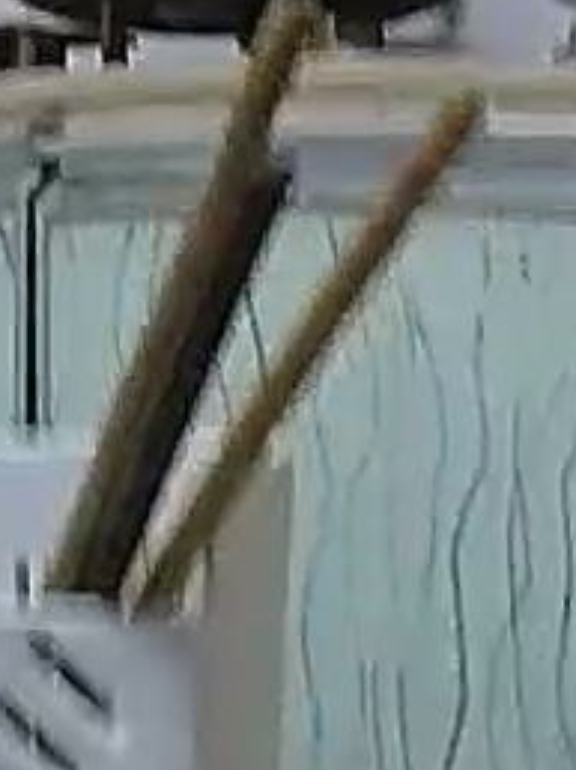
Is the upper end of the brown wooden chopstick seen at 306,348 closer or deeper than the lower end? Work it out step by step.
Ends: upper 475,89; lower 143,615
Axis, lower to upper (right, down, forward): x=0.49, y=-0.83, z=-0.24
Result: closer
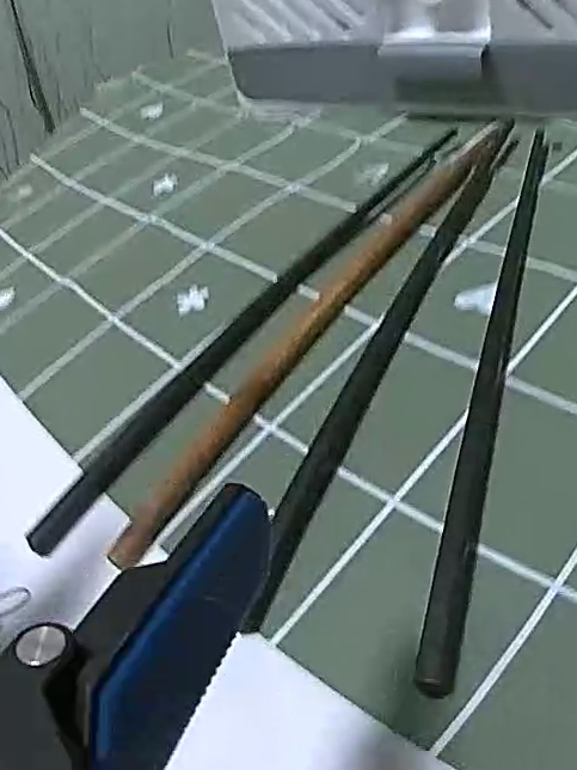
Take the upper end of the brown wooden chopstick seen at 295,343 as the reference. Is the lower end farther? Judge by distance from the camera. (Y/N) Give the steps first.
Ends: lower 116,565; upper 491,130
Axis, upper to lower (right, down, forward): x=-0.58, y=0.69, z=-0.44
Result: N
